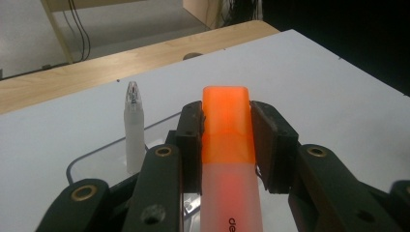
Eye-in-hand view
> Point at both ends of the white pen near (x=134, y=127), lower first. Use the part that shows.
(x=136, y=174) and (x=132, y=81)
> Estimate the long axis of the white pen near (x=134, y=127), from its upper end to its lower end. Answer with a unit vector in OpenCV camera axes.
[-0.05, 0.96, 0.26]
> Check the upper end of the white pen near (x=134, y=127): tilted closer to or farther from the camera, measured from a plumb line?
farther
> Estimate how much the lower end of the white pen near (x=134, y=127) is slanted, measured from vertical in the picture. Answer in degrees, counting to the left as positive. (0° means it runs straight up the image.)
-2
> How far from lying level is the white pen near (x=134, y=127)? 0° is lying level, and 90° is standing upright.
56°
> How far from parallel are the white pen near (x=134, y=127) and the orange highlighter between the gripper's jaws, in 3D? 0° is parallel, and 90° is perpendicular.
50°
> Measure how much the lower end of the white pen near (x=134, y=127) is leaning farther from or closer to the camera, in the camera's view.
19° farther
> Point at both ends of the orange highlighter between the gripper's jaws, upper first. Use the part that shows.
(x=225, y=85) and (x=231, y=231)
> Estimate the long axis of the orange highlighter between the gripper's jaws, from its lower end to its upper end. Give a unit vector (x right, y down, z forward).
[0.03, -0.82, 0.58]
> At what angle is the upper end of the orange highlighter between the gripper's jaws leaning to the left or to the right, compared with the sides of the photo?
2° left
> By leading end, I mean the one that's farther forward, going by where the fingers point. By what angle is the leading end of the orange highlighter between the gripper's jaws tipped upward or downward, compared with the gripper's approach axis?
37° up
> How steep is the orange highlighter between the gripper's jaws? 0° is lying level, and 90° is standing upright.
6°
